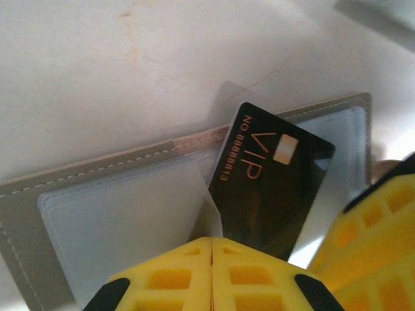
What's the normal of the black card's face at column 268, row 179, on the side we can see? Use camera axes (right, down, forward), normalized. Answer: [0.35, 0.22, -0.91]
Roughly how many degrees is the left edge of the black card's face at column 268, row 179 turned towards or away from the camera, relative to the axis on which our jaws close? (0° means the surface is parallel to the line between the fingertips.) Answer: towards by 21 degrees
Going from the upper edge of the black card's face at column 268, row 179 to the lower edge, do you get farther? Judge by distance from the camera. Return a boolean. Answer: true
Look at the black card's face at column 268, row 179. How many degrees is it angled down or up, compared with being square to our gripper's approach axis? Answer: up by 12 degrees
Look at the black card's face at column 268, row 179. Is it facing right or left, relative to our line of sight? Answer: right
